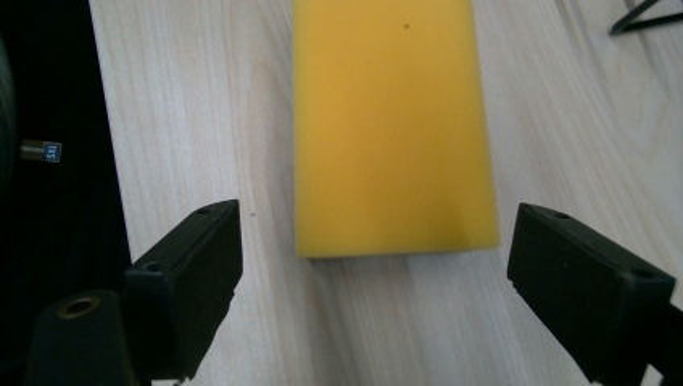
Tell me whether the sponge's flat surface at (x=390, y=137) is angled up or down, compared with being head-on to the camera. Up
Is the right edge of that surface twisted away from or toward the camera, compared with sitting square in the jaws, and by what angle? 2 deg away
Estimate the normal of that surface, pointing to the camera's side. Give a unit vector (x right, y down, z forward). x=0.04, y=-0.17, z=-0.99
